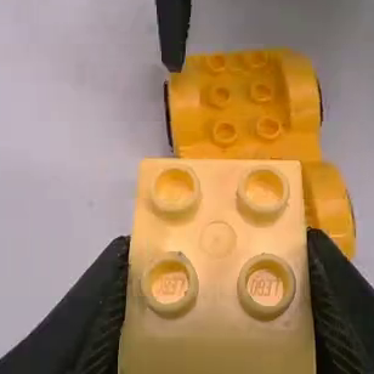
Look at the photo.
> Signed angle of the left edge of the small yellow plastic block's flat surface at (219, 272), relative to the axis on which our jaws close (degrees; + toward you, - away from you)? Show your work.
Normal (right, down, forward): (-0.09, -0.28, -0.95)
Line between the fingertips: (1.00, 0.00, -0.06)
Result: -2
